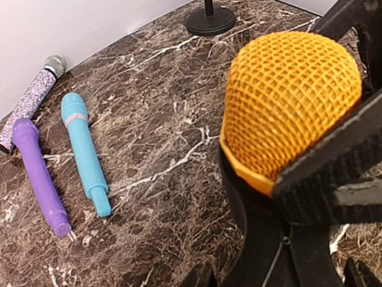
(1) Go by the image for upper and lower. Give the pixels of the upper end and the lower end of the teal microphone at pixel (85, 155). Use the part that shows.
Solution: (69, 93) and (106, 216)
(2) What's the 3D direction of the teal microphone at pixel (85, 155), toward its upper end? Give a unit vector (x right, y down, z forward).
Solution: (-0.45, -0.68, 0.57)
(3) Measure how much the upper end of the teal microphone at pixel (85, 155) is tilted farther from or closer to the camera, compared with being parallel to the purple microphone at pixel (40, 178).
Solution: 2 degrees closer to the camera
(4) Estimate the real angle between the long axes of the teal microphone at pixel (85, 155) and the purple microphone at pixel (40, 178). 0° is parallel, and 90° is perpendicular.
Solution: 10 degrees
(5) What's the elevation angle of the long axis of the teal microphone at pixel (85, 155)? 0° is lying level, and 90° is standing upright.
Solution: 4 degrees
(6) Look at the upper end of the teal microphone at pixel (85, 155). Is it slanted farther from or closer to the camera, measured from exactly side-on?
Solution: farther from the camera
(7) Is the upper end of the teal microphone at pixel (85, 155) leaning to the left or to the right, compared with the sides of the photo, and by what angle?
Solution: 17 degrees to the left
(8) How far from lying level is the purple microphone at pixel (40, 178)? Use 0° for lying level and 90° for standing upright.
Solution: 4 degrees
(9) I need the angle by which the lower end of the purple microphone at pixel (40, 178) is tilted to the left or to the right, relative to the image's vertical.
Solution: 21 degrees to the right
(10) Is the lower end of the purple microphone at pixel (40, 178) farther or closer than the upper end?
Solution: closer
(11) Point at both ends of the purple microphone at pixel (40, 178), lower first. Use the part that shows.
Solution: (65, 235) and (21, 118)
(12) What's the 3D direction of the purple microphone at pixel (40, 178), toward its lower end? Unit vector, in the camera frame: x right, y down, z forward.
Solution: (0.59, 0.59, -0.55)
